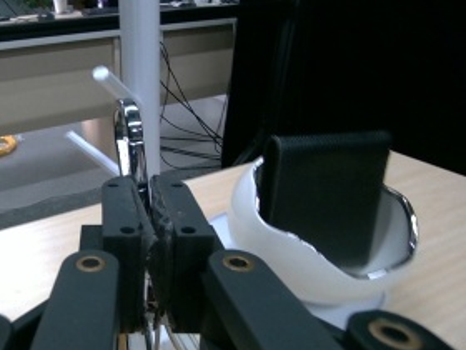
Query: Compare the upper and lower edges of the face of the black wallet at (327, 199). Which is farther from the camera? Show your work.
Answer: Normal (right, down, forward): (0.43, 0.22, -0.87)
Result: lower
